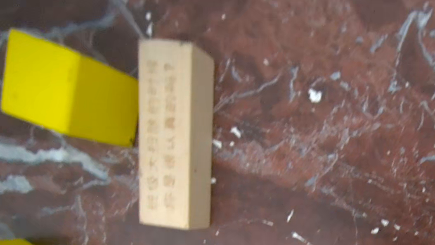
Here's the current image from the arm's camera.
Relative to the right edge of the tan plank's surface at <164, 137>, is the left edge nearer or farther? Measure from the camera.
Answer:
farther
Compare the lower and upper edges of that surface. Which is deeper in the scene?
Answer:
upper
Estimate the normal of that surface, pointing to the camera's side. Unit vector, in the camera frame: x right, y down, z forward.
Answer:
(-0.56, -0.21, -0.80)
